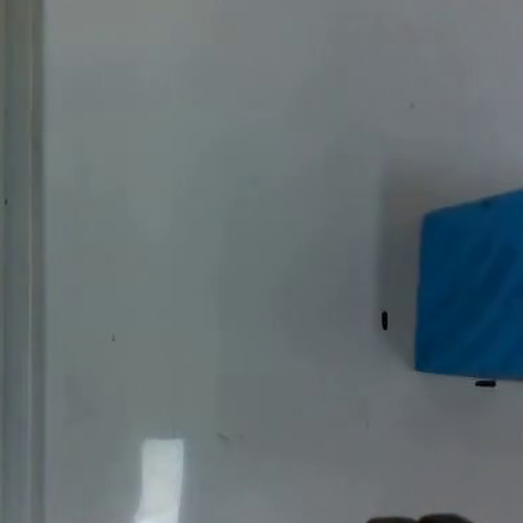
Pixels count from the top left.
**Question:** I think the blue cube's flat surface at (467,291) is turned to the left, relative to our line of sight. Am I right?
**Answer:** yes

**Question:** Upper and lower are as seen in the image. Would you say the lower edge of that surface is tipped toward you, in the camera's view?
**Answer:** yes

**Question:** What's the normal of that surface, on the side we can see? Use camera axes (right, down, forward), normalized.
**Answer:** [-0.91, -0.12, -0.40]

